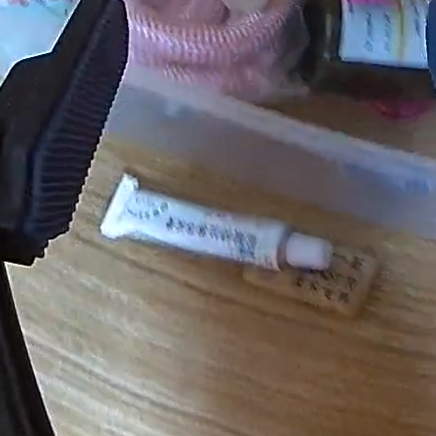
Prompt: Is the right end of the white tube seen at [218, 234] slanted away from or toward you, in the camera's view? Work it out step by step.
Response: Ends: right [332, 255]; left [107, 204]
Axis, left to right (right, down, forward): [0.83, 0.18, -0.52]
Result: toward

